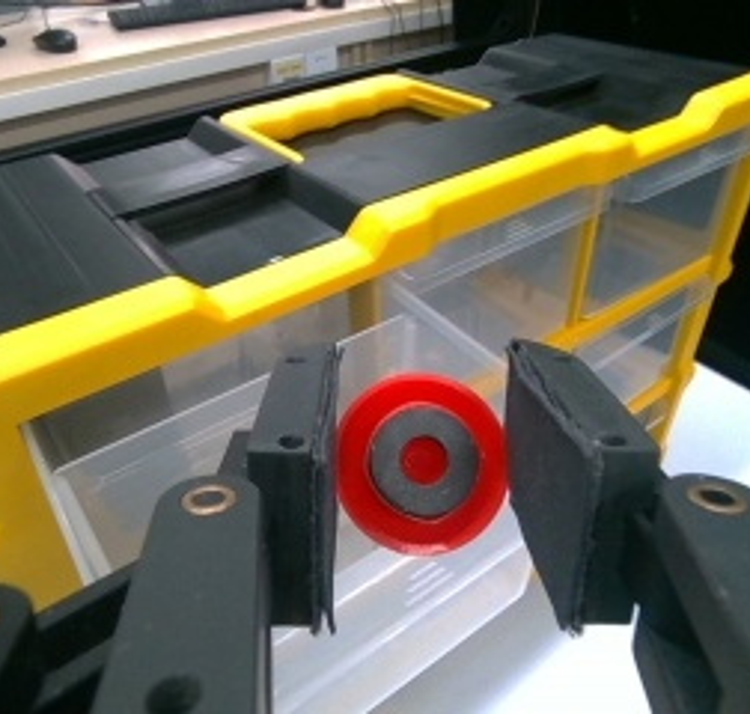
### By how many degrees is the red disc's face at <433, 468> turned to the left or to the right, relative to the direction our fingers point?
0 deg

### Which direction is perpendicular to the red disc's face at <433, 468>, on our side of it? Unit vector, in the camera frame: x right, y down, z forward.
(0.04, -0.07, -1.00)

